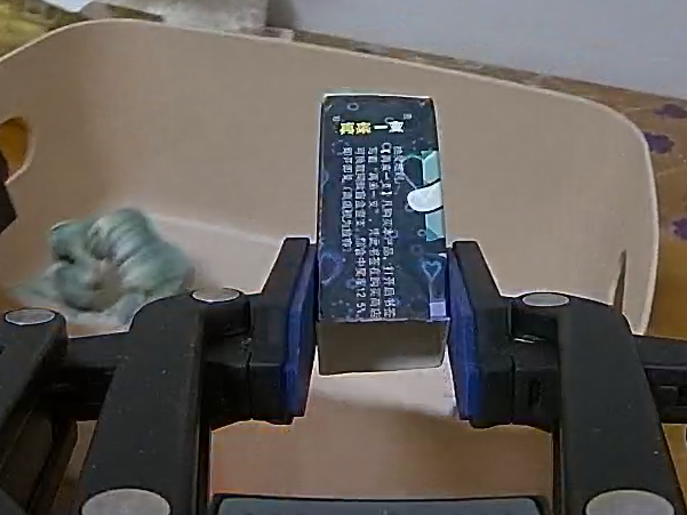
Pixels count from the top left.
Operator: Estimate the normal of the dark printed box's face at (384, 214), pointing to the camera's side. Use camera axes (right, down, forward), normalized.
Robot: (-0.05, -0.46, -0.89)
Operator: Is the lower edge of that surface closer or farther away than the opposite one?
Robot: closer
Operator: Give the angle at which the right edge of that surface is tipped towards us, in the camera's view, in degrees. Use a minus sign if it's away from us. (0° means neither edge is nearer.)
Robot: 1
